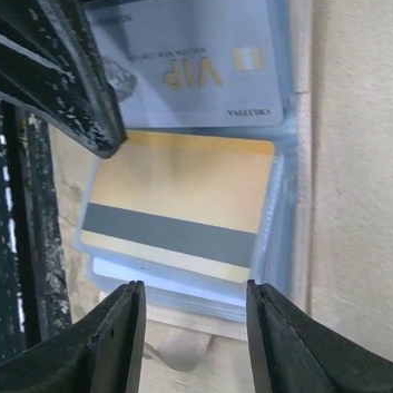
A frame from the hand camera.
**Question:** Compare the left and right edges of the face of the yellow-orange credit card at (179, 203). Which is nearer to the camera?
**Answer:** Right.

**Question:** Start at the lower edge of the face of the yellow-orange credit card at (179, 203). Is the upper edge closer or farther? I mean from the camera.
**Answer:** Farther.

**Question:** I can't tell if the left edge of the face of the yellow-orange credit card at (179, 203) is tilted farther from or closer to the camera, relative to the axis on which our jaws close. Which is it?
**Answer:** Farther.

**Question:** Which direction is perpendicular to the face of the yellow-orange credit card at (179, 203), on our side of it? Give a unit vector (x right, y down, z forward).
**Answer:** [-0.51, -0.20, -0.84]

